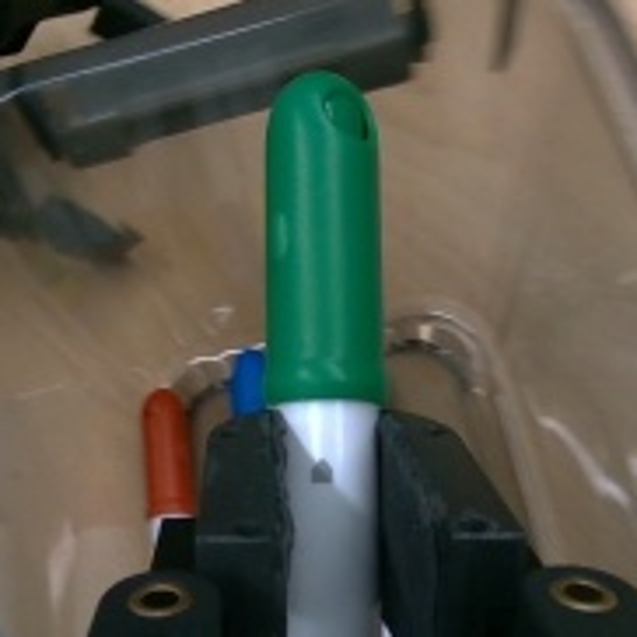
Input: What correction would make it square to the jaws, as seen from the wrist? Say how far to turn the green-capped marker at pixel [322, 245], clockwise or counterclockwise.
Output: turn it clockwise by 1 degree
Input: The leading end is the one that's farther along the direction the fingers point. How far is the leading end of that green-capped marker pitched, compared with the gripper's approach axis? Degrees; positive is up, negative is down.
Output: 63
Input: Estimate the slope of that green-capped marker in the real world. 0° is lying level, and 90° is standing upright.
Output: 10 degrees
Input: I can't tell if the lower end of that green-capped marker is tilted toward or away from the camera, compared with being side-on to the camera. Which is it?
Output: toward
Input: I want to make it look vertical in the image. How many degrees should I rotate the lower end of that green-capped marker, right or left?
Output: turn it left by 1 degree
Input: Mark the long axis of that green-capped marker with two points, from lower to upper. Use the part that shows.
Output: [326, 405] and [318, 71]
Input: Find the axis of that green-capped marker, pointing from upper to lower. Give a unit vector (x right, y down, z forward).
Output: (0.02, 0.96, -0.29)
